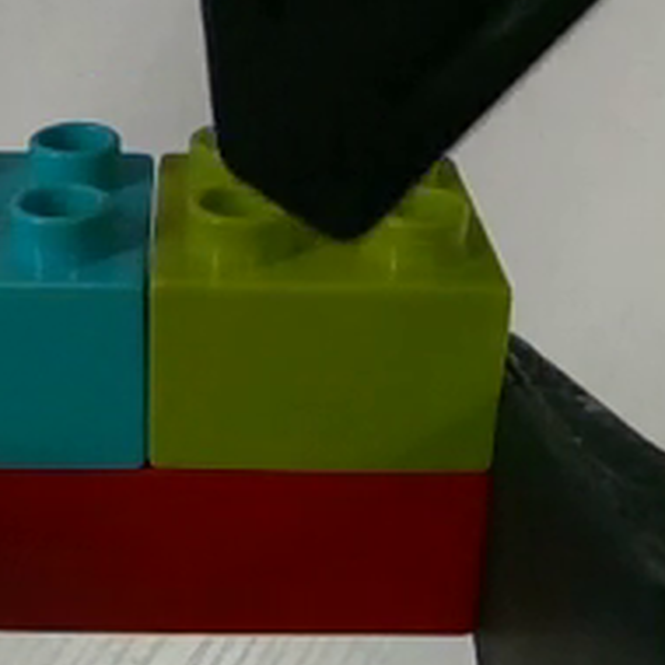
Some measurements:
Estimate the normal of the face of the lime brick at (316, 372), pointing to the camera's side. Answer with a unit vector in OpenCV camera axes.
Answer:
(0.10, 0.47, -0.88)
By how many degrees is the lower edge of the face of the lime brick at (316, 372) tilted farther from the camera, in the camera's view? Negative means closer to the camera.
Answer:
30
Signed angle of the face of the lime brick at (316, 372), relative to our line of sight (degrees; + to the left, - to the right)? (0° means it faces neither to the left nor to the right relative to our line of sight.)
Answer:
-6
